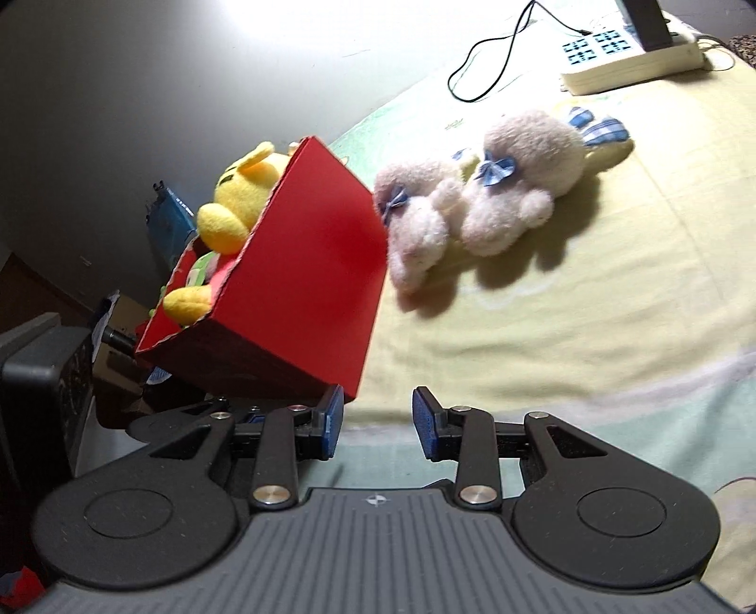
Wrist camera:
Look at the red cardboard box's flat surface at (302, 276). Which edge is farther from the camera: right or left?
The right edge
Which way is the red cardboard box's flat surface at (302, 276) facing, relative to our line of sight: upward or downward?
Upward
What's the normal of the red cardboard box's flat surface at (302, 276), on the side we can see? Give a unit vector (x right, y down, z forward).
(0.75, -0.19, -0.63)
